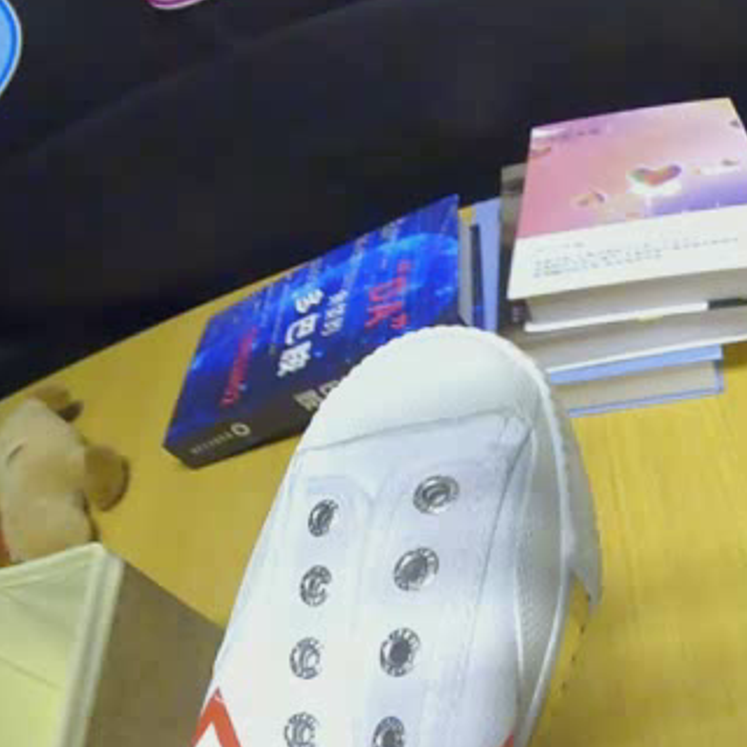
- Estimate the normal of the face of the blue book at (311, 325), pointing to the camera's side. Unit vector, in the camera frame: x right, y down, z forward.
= (-0.57, -0.64, -0.53)
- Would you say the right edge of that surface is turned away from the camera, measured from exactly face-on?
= Nope.
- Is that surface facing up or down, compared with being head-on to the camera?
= Up.
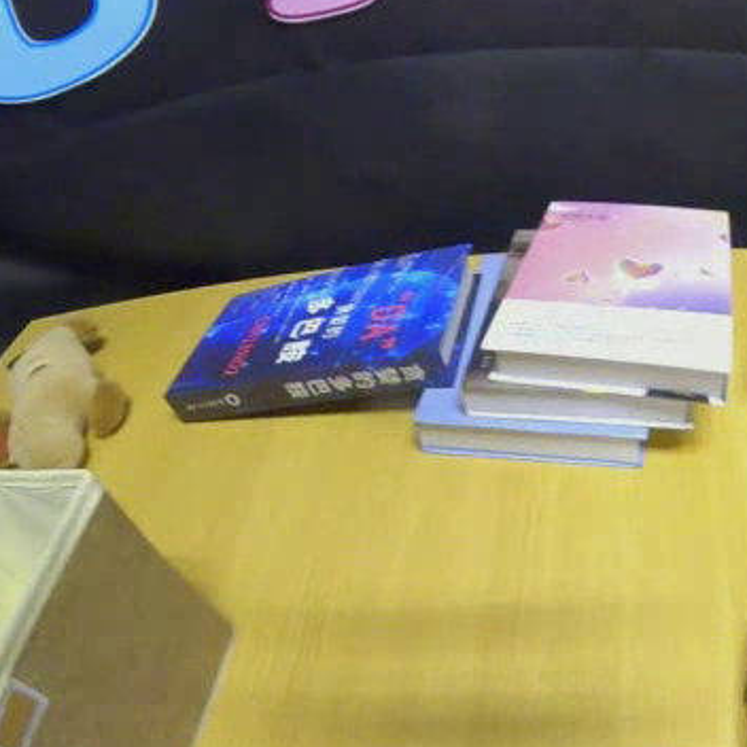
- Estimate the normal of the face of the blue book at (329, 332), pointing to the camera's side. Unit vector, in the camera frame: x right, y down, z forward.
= (-0.38, -0.74, -0.55)
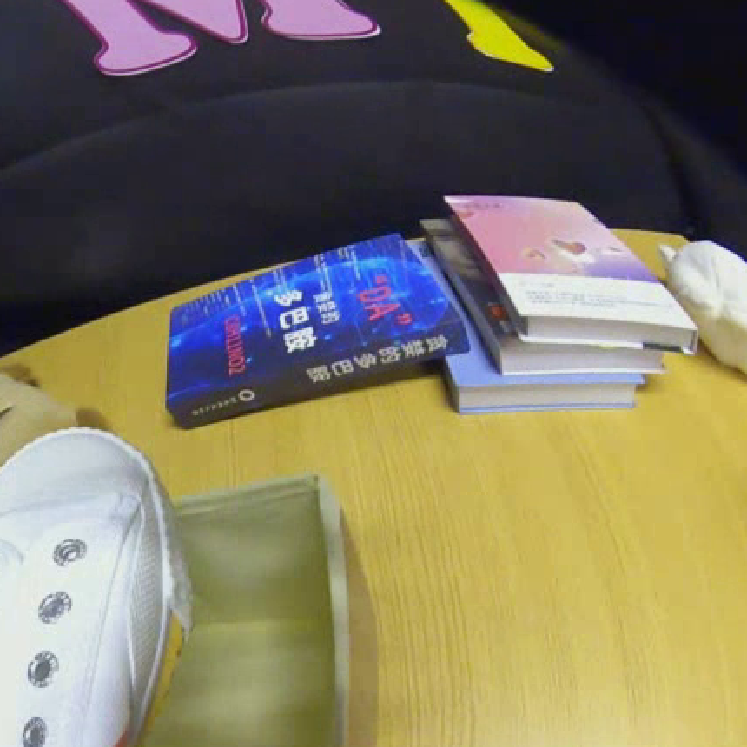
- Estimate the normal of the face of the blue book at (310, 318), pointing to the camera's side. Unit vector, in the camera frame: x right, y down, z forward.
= (-0.27, -0.69, -0.67)
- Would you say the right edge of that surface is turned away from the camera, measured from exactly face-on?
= Nope.
